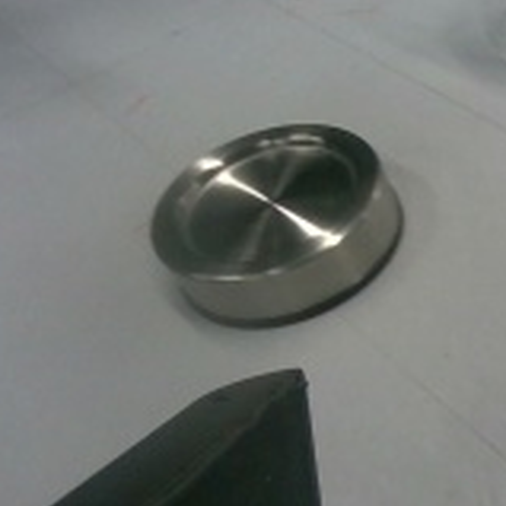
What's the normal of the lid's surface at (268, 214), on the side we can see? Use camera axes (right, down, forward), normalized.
x=-0.42, y=-0.66, z=-0.62

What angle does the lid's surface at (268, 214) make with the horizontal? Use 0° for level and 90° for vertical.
1°

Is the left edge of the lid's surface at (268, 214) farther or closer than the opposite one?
farther

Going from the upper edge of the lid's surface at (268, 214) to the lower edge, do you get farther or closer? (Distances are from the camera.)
closer

